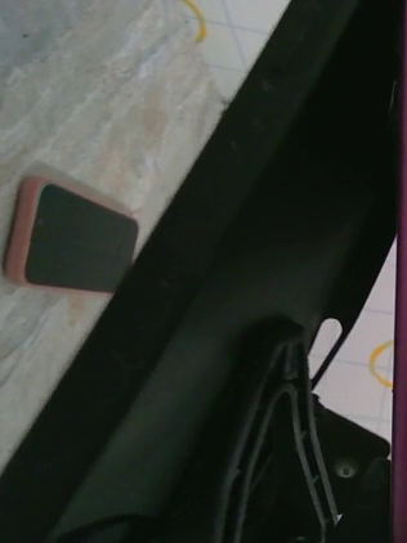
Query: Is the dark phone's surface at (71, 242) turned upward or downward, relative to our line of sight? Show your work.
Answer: Normal (right, down, forward): x=0.93, y=0.17, z=-0.31
Result: Down
